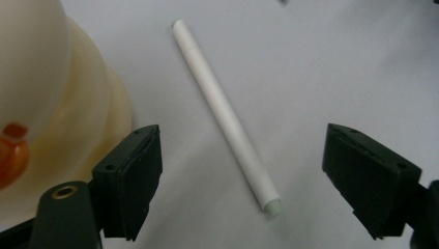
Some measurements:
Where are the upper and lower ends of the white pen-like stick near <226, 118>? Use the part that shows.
<176, 21> and <276, 214>
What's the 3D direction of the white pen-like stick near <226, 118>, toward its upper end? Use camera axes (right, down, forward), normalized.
(-0.44, -0.86, 0.26)
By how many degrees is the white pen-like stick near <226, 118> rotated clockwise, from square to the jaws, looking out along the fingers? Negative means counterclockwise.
-30
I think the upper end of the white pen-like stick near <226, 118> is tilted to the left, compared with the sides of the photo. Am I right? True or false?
true
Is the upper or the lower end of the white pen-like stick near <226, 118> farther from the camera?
the upper end
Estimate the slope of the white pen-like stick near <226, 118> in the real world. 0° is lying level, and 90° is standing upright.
0 degrees
